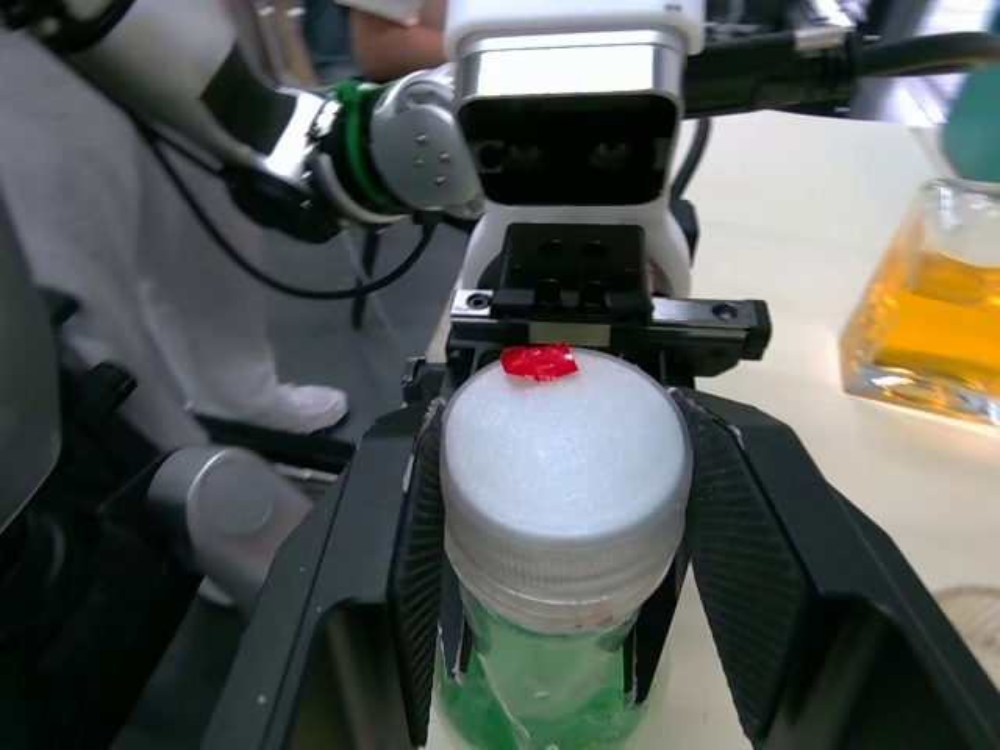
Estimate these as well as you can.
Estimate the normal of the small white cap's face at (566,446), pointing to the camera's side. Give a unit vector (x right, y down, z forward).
x=-0.04, y=-0.71, z=-0.71
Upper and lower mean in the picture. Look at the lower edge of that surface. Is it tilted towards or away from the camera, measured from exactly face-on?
towards
